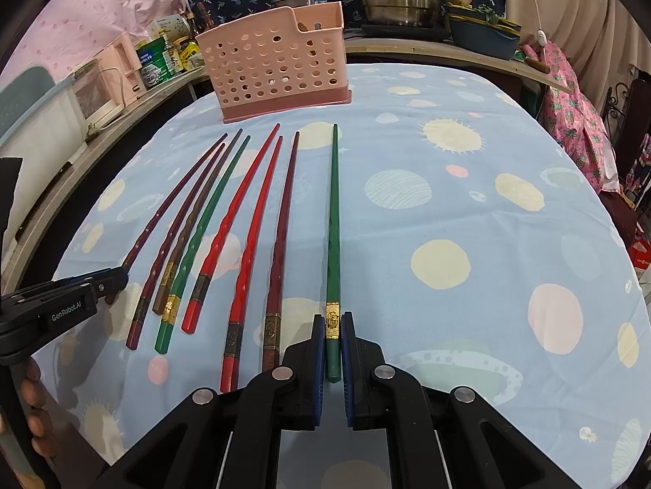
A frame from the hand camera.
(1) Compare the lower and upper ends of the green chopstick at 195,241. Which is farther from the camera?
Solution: the upper end
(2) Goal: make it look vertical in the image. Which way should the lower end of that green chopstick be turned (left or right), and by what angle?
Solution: turn it 23° right
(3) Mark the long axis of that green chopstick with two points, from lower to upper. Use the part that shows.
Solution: 159,353 and 249,136
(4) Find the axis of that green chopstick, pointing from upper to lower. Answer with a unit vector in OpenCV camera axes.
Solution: [-0.07, 0.79, -0.61]
